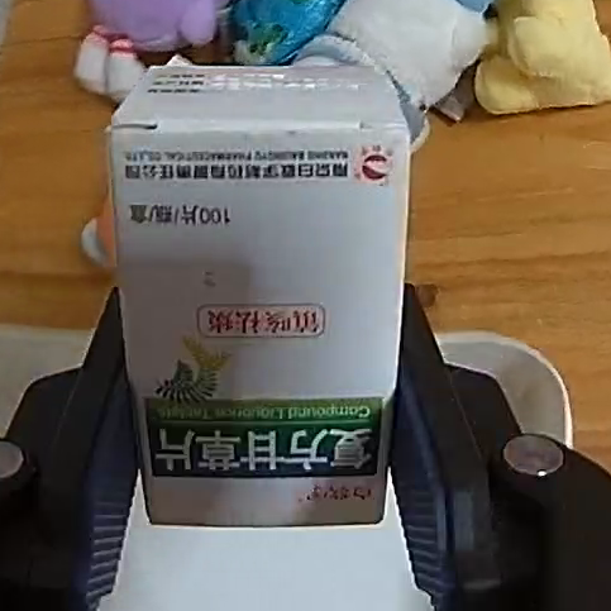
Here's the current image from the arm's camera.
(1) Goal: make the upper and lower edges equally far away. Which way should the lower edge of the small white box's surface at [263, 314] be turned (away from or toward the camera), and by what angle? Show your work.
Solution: Normal (right, down, forward): [0.01, 0.45, -0.89]
Result: turn it 27° toward the camera
